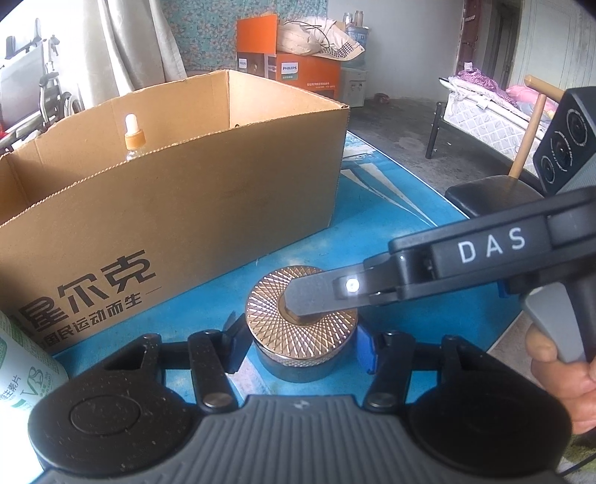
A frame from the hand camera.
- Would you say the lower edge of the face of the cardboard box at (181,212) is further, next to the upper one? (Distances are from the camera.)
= yes
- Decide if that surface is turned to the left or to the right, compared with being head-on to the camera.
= to the right
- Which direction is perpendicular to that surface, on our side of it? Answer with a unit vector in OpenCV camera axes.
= x=0.57, y=0.61, z=-0.55
